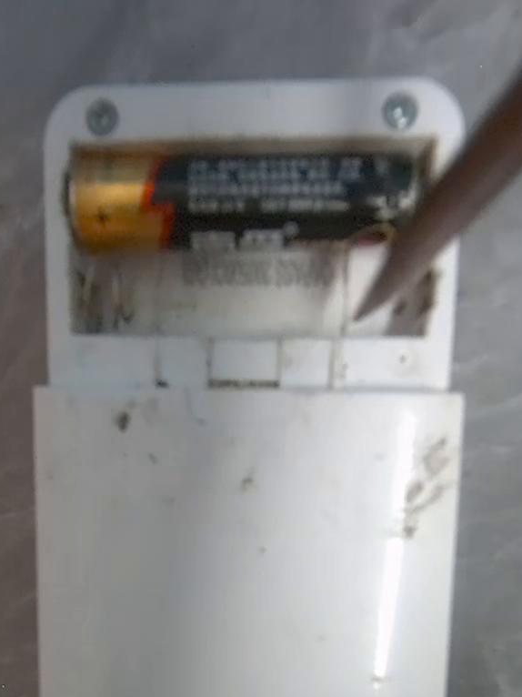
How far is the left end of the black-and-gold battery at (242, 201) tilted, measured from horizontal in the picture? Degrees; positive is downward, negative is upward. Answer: 1
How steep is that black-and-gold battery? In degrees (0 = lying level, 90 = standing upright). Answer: 17°
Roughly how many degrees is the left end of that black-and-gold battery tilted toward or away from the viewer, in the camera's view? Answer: away by 6°
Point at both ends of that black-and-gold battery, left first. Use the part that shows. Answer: (66, 204) and (419, 197)
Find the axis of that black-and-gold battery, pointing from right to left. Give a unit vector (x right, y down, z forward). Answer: (-1.00, -0.01, 0.07)
